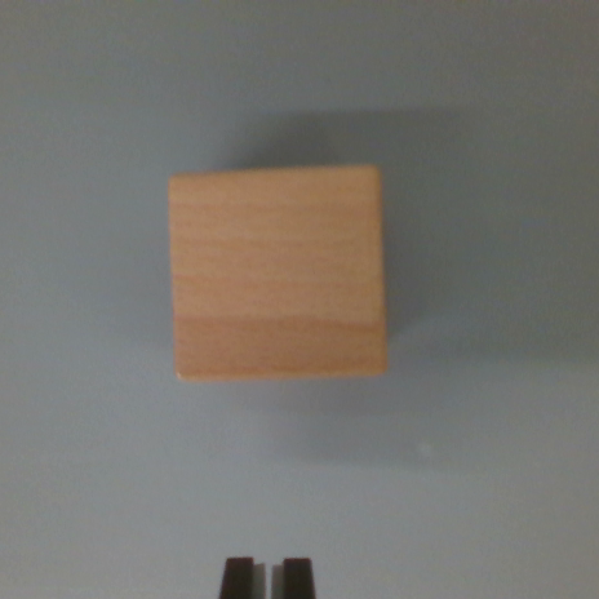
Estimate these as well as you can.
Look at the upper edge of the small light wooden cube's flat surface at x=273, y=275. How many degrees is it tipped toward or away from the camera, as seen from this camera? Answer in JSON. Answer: {"direction": "away", "degrees": 2}
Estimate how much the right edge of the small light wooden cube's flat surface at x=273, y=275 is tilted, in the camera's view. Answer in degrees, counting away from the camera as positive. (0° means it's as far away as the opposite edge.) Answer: -2
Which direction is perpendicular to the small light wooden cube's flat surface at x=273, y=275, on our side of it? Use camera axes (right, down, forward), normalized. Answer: (0.00, 0.00, -1.00)
